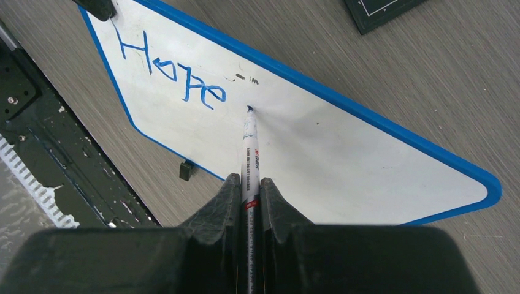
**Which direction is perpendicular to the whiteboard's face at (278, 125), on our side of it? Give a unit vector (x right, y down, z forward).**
x=-0.44, y=0.75, z=-0.49

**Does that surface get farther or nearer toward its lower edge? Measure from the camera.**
Farther

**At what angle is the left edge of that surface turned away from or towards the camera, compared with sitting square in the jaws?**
27° away from the camera

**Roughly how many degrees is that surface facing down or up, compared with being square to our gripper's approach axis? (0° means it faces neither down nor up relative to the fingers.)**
8° down

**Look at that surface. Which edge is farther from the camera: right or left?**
The left edge

